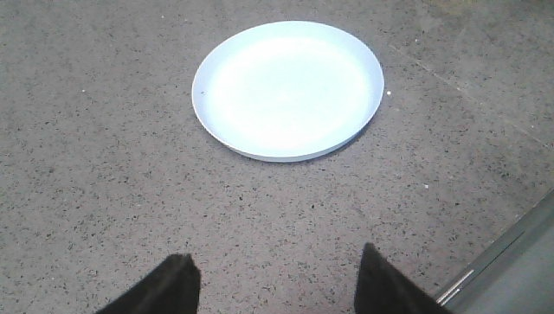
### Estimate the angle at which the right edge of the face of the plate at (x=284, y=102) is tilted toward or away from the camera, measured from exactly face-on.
5 degrees toward.

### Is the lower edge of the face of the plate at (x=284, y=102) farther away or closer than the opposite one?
Closer.

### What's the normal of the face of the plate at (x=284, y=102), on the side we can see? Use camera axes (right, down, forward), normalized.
(-0.07, -0.62, -0.78)

